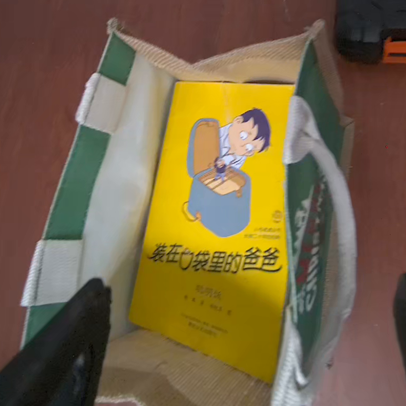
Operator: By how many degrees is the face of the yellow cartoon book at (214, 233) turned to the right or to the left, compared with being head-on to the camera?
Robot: 27° left
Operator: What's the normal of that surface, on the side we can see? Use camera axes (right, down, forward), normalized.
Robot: (-0.47, -0.08, -0.88)
